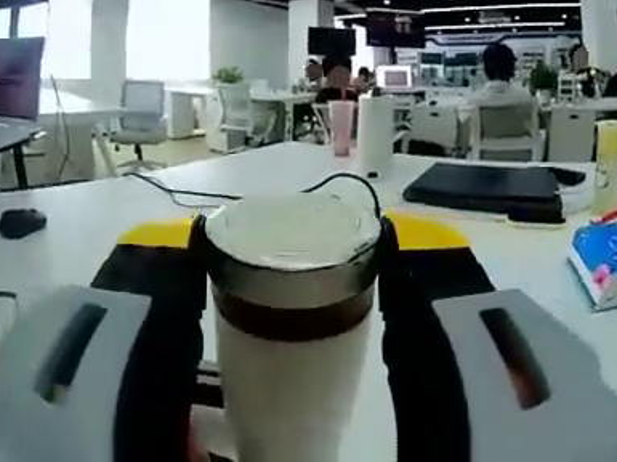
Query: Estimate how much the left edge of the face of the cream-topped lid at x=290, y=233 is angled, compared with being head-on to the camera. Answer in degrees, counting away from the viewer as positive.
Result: -2
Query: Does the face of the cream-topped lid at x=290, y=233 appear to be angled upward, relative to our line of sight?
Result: yes
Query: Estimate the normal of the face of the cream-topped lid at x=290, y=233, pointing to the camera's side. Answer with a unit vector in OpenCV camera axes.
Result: (0.04, -0.78, -0.63)
